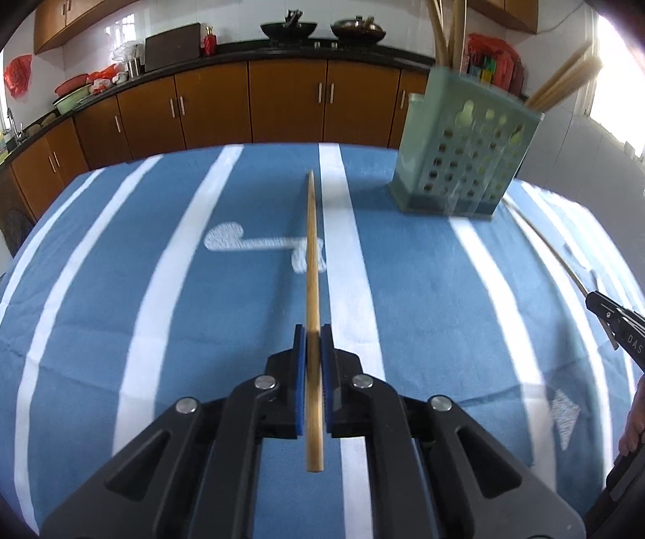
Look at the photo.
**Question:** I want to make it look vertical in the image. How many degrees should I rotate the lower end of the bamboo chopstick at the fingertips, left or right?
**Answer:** turn it 1° left

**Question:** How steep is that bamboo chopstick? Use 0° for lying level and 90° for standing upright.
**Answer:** 5°

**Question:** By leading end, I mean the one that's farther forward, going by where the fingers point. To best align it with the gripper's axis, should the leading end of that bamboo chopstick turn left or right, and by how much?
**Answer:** turn it 1° right

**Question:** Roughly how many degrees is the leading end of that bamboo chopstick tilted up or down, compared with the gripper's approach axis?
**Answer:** 30° up

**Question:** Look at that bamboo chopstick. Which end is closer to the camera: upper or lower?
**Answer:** lower

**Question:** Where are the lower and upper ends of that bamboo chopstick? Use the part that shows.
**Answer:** (315, 472) and (311, 171)

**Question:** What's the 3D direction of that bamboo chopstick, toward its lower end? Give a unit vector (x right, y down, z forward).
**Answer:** (0.04, 0.71, -0.71)

